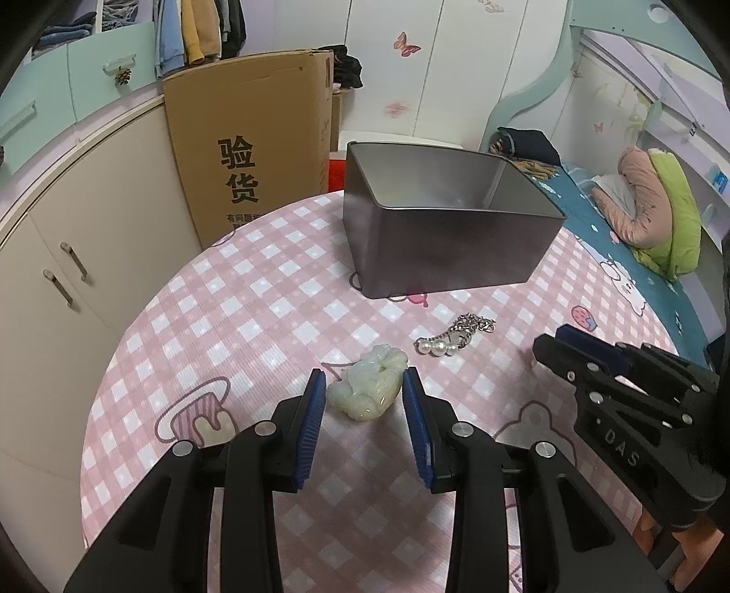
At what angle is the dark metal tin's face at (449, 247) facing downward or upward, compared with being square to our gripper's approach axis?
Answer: 38 deg downward.
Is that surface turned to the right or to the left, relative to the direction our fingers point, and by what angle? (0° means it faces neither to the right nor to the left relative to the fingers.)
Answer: 14 deg to the right.
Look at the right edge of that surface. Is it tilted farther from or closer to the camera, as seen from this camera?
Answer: Farther from the camera.
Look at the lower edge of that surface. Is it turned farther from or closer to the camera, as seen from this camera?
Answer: Farther from the camera.
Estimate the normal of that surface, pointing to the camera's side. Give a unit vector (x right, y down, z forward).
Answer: x=0.19, y=0.77, z=-0.61
